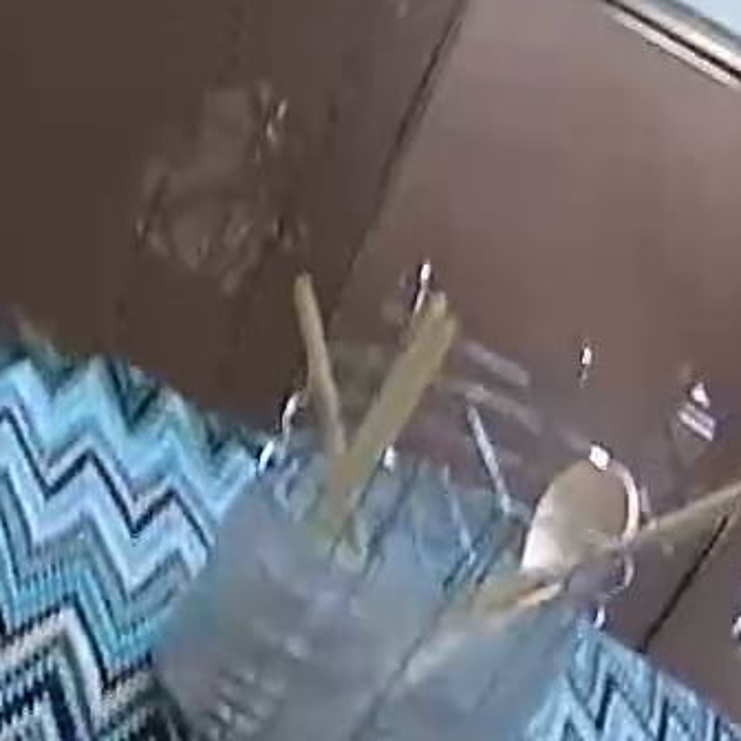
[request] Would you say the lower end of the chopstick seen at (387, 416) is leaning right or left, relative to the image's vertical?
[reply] left
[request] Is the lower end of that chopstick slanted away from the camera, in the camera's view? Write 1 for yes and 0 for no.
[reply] 1
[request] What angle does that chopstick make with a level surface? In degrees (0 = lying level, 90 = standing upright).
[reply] 69 deg
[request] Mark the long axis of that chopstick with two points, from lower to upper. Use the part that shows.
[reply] (316, 527) and (455, 304)
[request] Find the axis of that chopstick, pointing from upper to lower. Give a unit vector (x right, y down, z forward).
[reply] x=-0.39, y=0.65, z=0.65
